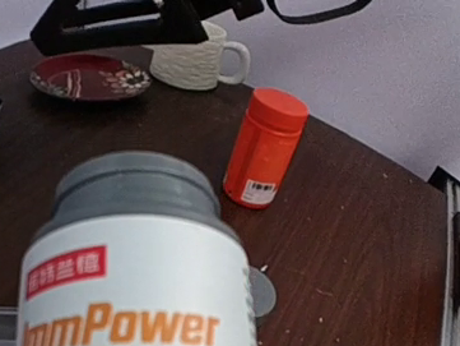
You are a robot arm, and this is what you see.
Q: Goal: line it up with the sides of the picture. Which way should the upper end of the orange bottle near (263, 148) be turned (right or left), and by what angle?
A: turn it 21 degrees left
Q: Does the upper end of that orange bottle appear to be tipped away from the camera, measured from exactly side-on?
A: no
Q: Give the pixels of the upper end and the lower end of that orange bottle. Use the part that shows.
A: (284, 92) and (241, 204)
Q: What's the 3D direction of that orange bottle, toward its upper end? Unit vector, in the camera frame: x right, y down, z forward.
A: x=0.29, y=-0.81, z=-0.51
